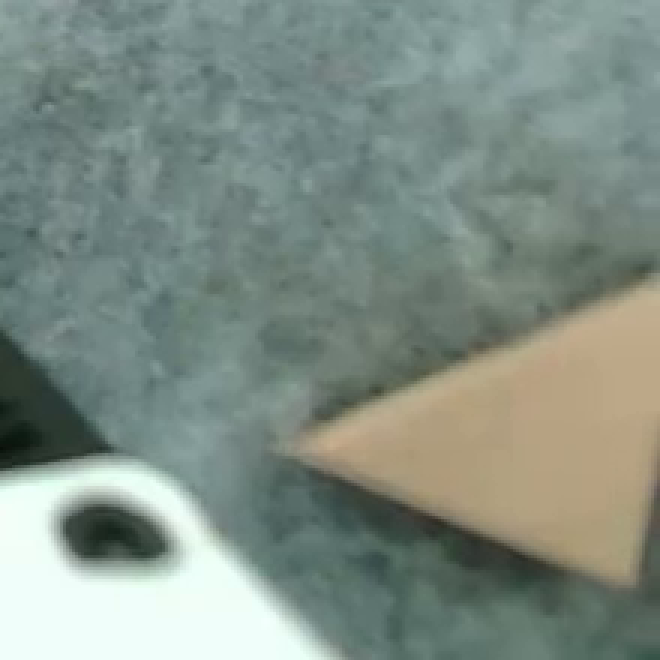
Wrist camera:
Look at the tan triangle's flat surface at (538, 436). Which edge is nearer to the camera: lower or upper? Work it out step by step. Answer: Normal (right, down, forward): [0.34, 0.11, -0.94]
Result: The upper edge
